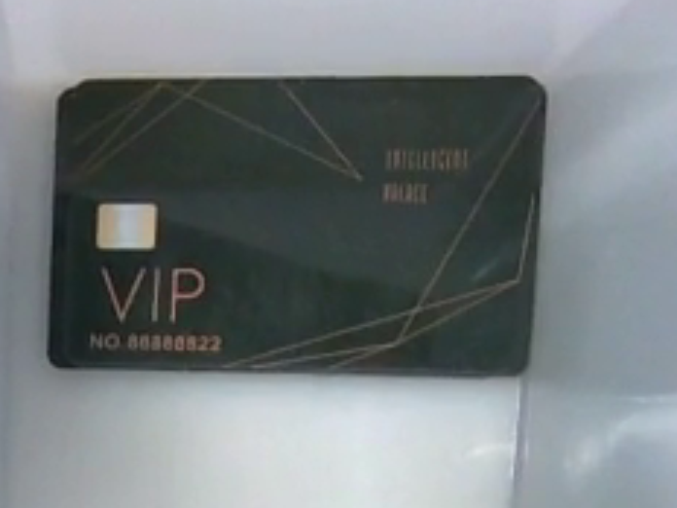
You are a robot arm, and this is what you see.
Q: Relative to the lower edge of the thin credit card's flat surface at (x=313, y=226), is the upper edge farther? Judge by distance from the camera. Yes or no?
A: Yes.
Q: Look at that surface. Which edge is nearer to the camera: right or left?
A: Left.
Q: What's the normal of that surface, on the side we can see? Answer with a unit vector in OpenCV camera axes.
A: [0.18, -0.16, -0.97]
